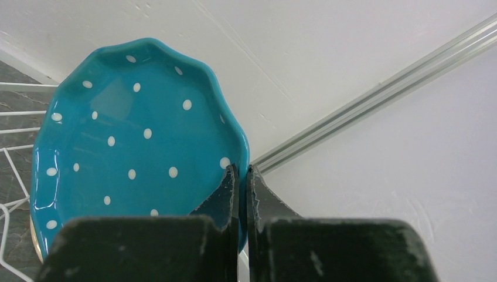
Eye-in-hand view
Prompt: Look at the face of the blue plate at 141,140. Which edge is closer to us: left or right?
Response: Right.

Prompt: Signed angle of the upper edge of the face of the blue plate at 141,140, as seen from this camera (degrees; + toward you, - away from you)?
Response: -3

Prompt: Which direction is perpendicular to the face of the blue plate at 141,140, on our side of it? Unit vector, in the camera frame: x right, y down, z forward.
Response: [-0.38, -0.04, -0.92]

